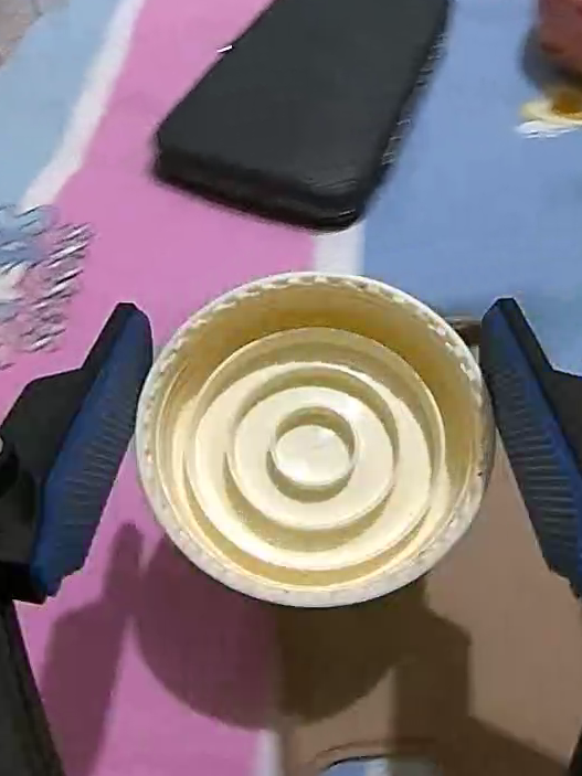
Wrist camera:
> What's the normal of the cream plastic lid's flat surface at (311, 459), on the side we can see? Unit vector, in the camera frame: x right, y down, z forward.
[-0.05, -0.29, -0.96]
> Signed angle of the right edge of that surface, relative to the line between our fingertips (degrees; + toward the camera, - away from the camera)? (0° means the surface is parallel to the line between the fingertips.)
2
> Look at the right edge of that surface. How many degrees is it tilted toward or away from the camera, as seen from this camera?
Toward by 1°.
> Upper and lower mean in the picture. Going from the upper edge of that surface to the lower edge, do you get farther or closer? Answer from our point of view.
Closer.
